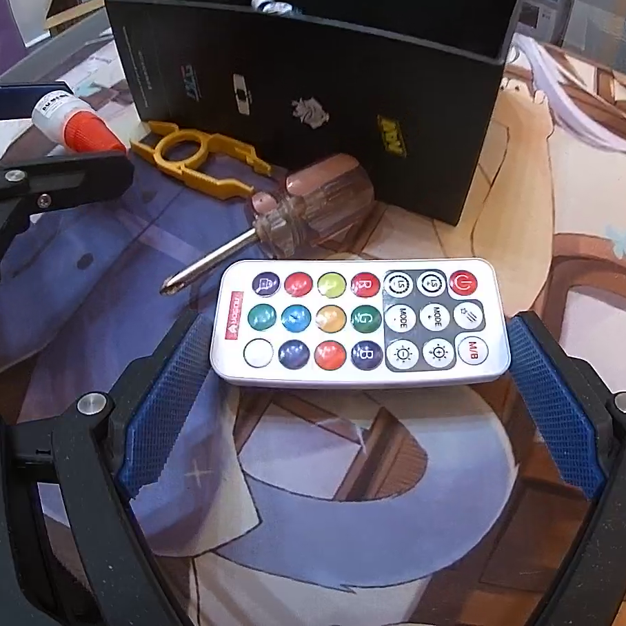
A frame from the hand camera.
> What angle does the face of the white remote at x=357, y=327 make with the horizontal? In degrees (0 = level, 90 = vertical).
2°
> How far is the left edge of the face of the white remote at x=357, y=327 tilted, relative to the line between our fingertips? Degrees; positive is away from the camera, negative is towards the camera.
0
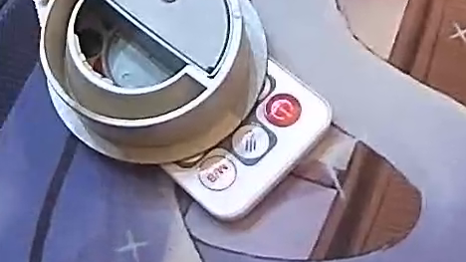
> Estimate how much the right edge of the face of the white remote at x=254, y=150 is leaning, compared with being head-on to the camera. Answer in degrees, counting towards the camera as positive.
5
